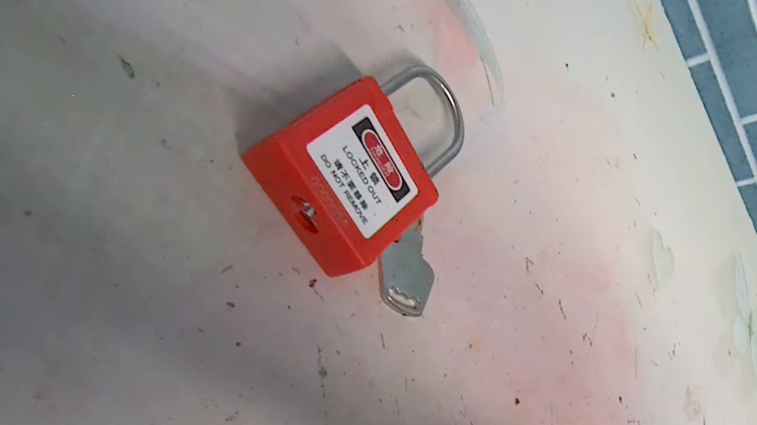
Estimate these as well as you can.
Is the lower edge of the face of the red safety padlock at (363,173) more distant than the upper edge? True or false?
false
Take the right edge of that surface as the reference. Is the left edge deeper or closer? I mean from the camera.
closer
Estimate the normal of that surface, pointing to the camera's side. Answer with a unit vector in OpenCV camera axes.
(0.60, -0.24, -0.76)
